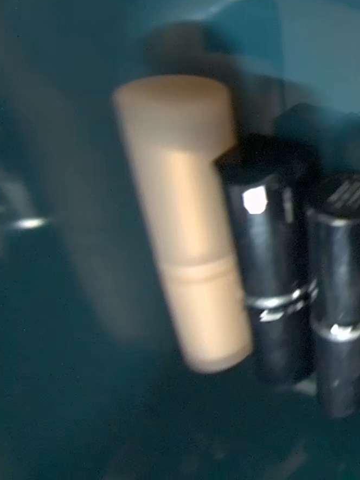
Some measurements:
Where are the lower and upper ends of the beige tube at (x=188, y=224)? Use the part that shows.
(x=216, y=372) and (x=160, y=75)
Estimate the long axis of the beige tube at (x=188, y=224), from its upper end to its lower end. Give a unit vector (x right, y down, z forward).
[0.18, 0.79, 0.58]
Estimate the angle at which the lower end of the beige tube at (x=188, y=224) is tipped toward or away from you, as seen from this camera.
away by 38°
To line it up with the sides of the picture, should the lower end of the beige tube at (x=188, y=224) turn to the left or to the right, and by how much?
turn it left by 11°
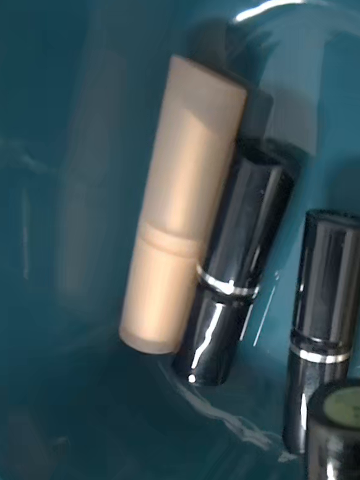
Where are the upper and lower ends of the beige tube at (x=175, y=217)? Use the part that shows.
(x=206, y=68) and (x=147, y=353)
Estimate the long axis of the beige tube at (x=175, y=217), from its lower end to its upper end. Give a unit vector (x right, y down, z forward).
[0.23, -0.90, -0.37]
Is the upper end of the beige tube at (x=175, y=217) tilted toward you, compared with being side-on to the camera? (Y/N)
Y
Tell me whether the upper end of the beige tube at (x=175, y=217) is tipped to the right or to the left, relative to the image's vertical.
right
